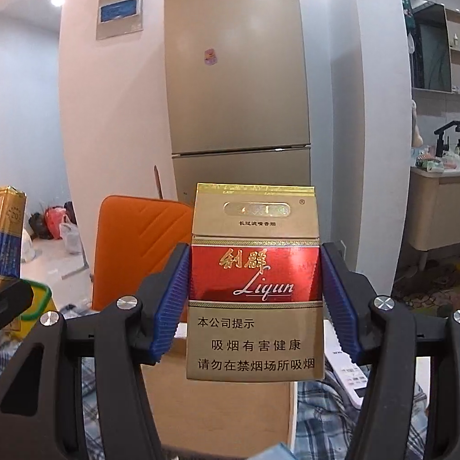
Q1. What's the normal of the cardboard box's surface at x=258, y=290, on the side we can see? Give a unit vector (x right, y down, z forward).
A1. (-0.06, -0.29, -0.96)

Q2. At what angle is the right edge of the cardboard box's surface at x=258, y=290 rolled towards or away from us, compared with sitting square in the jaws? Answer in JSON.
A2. {"direction": "away", "degrees": 1}

